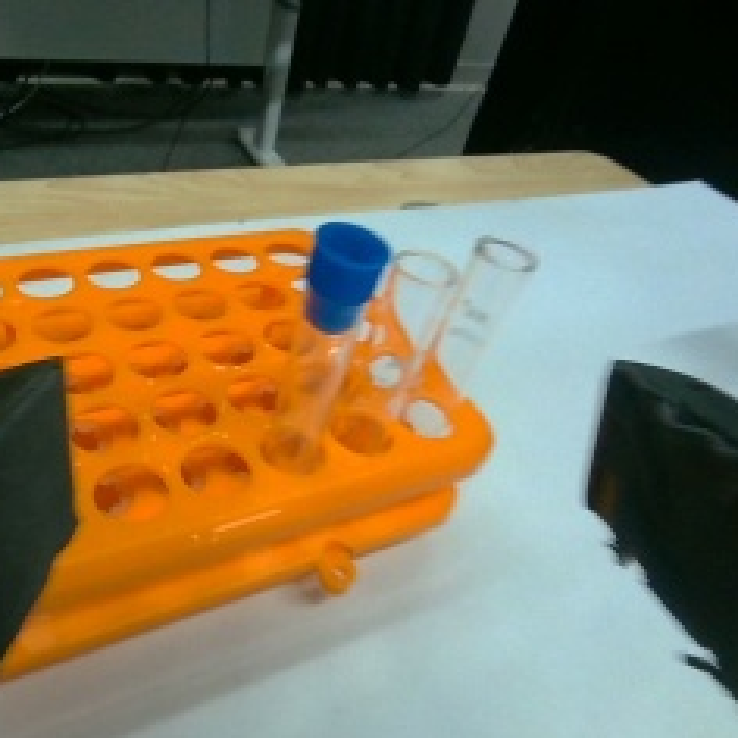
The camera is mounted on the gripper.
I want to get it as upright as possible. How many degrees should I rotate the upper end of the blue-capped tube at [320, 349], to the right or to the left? 0 deg
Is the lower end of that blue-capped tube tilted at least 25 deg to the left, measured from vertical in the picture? no
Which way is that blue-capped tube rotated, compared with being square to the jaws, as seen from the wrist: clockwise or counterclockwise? CW
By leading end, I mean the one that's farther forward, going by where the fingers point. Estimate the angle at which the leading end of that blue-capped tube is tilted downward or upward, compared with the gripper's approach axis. 58 deg down
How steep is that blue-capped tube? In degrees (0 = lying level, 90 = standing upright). 83 deg
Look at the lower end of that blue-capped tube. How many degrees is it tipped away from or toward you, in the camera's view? 47 deg away
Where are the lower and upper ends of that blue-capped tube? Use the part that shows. [286, 470] and [355, 226]
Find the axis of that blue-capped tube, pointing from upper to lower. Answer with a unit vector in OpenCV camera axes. (-0.24, 0.66, 0.71)
